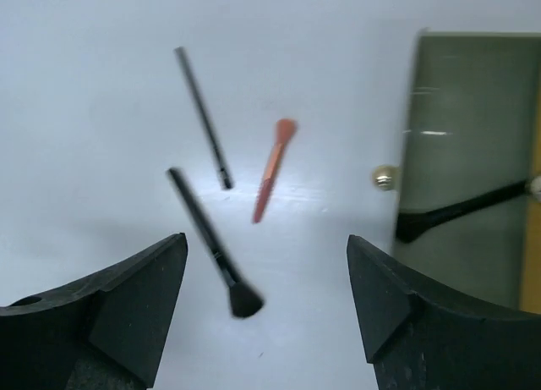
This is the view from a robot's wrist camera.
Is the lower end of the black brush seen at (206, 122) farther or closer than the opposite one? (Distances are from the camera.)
Closer
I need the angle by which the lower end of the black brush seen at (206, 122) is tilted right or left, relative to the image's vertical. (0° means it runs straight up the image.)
Right by 20°
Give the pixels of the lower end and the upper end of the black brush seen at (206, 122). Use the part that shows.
(230, 188) and (179, 47)
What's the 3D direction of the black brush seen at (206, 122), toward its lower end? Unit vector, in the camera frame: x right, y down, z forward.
[0.35, 0.93, -0.10]
